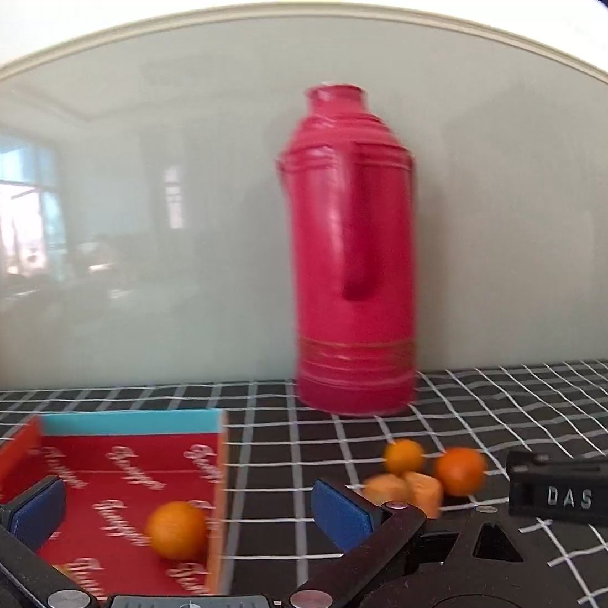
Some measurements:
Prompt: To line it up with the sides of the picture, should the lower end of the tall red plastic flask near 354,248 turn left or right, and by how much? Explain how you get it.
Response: Ends: lower 352,414; upper 337,84
Result: turn it 3 degrees left

